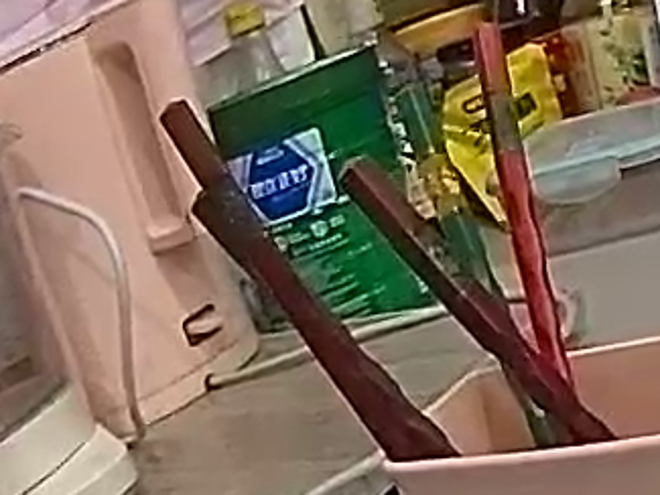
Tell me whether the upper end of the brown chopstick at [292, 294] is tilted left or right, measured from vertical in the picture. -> Left
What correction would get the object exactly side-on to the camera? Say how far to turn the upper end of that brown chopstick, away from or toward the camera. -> Turn it away from the camera by 7 degrees
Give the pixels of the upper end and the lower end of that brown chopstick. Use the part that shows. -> [160, 110] and [435, 475]
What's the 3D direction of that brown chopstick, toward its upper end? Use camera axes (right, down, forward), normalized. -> (-0.62, -0.78, -0.10)
